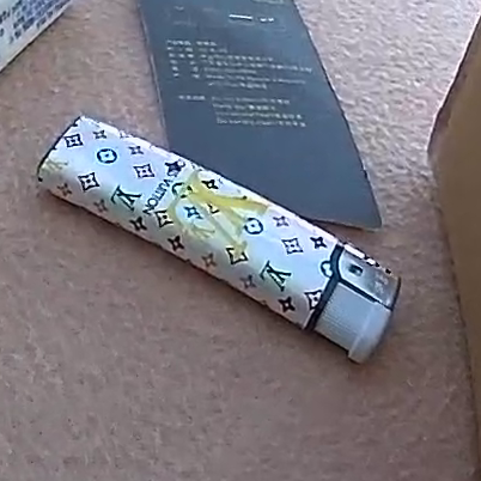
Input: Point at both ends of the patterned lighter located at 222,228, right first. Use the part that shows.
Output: 386,329 and 48,142
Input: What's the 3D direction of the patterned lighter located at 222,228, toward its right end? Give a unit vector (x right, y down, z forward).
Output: (0.87, 0.47, -0.15)
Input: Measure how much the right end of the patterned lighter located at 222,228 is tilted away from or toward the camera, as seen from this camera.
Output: toward by 11°
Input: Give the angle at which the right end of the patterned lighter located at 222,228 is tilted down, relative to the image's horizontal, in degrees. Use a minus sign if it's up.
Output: 29
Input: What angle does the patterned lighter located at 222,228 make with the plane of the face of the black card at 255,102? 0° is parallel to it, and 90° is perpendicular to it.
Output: 1°
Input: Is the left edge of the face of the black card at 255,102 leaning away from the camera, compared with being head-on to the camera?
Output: no
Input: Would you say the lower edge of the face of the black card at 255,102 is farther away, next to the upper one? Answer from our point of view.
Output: no
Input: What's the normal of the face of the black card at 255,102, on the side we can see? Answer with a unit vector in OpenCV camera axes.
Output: (0.16, -0.60, -0.78)
